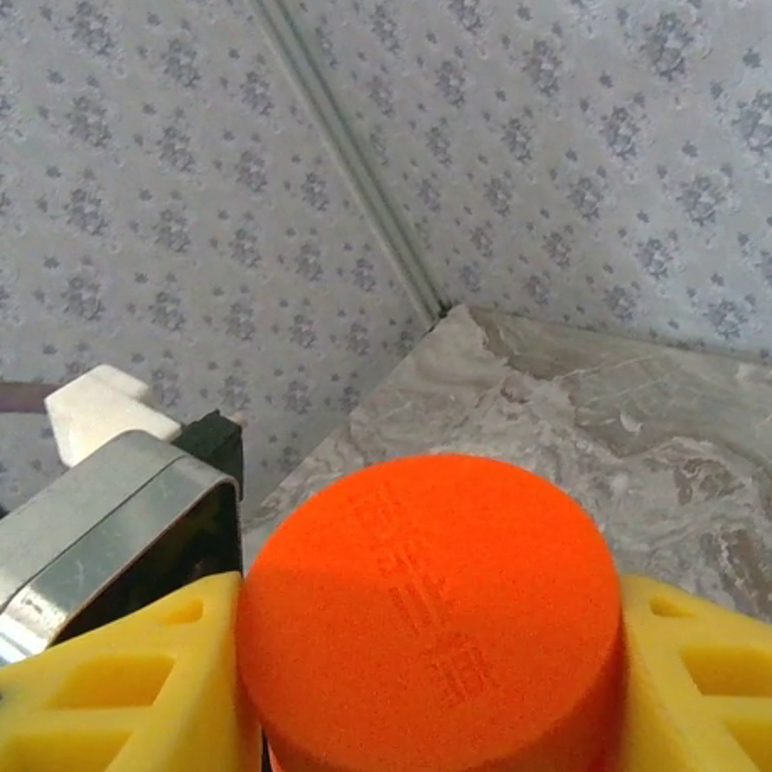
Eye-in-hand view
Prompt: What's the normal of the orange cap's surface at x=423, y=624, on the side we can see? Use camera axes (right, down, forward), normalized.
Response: x=-0.11, y=-0.76, z=-0.64

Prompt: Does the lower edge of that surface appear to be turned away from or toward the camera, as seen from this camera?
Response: Toward.

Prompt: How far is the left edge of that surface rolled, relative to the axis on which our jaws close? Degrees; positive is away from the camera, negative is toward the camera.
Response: 3

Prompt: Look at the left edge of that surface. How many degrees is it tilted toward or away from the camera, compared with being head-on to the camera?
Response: 5 deg away.

